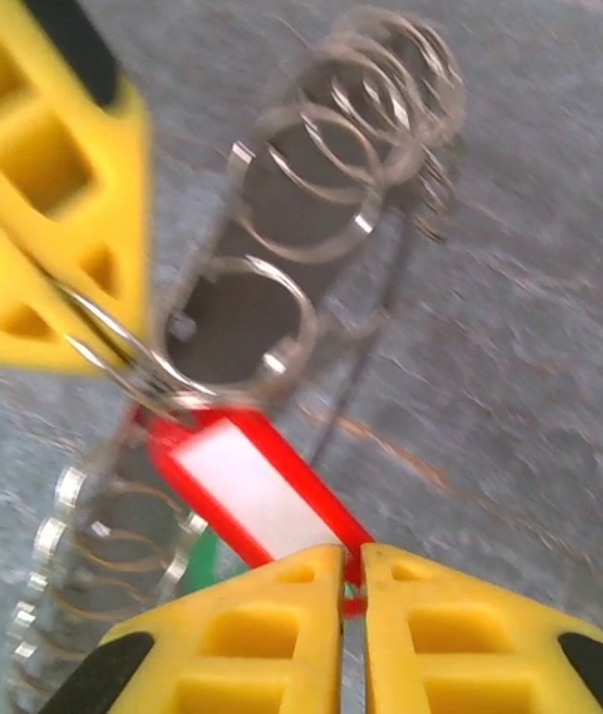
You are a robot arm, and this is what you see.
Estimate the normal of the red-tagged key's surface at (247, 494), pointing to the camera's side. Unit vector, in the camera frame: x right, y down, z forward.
(-0.12, 0.09, -0.99)
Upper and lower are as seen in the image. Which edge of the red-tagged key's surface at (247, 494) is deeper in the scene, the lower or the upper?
Lower
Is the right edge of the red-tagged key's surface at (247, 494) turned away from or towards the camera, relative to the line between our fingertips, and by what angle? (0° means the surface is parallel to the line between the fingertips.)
Towards by 2 degrees
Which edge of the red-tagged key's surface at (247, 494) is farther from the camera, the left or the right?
Left
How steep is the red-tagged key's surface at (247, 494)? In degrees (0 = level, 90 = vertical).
31 degrees
